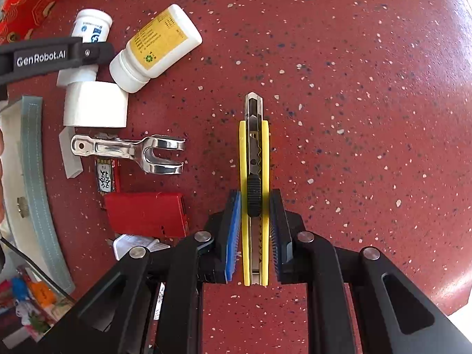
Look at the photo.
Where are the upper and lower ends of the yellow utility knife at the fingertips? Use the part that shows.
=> (253,92) and (257,286)
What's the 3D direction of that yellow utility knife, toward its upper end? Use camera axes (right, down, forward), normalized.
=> x=-0.03, y=-0.98, z=-0.19
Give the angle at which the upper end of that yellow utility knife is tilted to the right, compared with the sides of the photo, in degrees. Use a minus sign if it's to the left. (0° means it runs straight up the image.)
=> -1
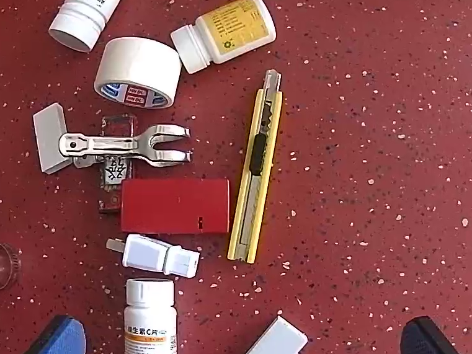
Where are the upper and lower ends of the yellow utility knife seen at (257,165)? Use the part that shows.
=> (274,70) and (240,261)
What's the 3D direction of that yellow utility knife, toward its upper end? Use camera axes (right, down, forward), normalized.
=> x=0.18, y=-0.97, z=0.16
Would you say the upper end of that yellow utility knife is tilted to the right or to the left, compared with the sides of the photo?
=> Right.
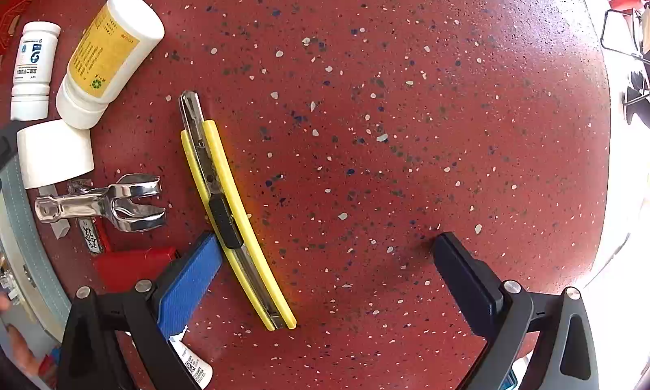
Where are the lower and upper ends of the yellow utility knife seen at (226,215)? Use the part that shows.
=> (285,332) and (187,90)
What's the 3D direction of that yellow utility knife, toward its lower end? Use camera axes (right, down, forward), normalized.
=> x=0.27, y=0.91, z=0.30
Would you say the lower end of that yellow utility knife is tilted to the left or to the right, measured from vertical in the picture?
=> Right.
